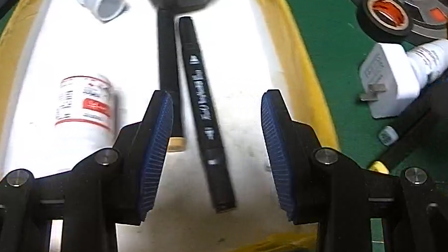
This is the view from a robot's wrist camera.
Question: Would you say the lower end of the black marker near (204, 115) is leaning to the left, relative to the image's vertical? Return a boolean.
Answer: false

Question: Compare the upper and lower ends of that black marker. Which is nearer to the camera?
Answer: lower

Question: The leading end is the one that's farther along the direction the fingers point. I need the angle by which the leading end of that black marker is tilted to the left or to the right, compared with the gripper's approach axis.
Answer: left by 13°

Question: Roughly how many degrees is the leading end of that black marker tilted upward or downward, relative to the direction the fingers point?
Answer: up by 31°

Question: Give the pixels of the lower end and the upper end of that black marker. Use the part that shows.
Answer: (225, 212) and (185, 16)

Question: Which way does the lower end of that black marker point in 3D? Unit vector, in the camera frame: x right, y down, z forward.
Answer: [0.21, 0.90, -0.39]

